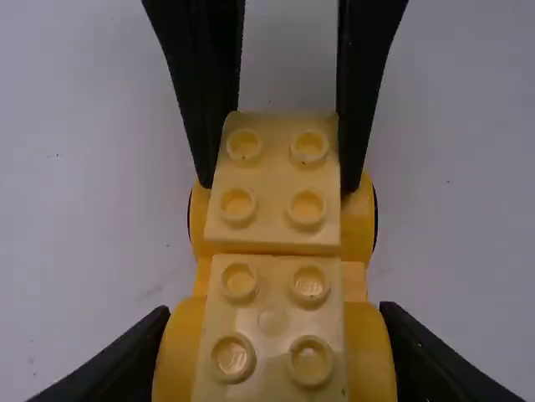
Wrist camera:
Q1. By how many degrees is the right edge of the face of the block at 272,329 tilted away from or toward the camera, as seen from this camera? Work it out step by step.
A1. Normal (right, down, forward): [-0.04, -0.48, -0.87]
Result: toward the camera by 1°

